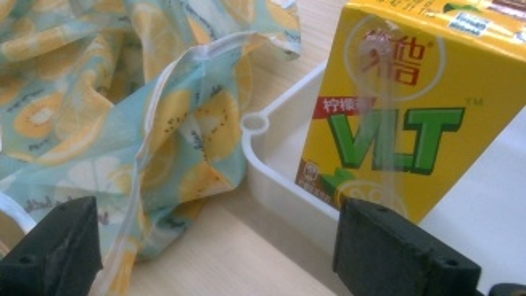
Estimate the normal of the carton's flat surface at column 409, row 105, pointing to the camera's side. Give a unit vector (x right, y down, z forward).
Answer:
[-0.55, 0.57, -0.61]
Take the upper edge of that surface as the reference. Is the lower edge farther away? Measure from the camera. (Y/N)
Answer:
Y
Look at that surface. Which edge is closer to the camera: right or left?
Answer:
The right edge.
